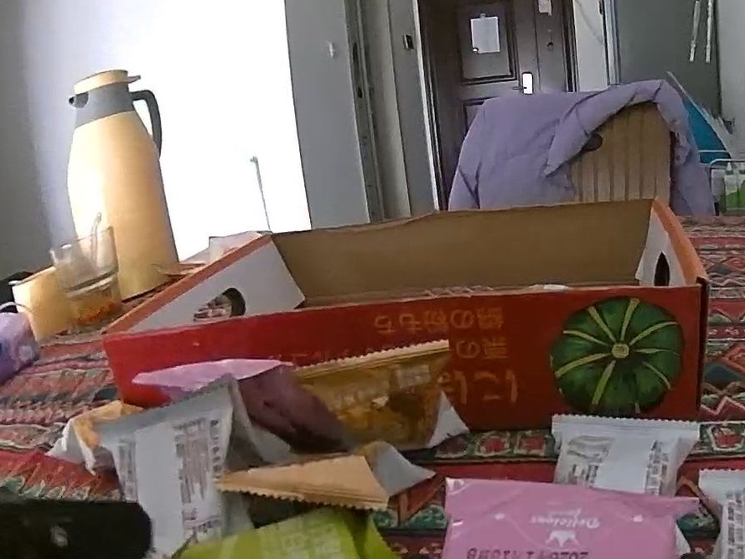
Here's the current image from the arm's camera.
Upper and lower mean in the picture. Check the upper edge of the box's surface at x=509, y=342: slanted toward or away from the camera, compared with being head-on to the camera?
Toward

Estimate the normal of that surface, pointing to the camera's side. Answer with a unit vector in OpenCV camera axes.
(-0.31, 0.34, -0.89)

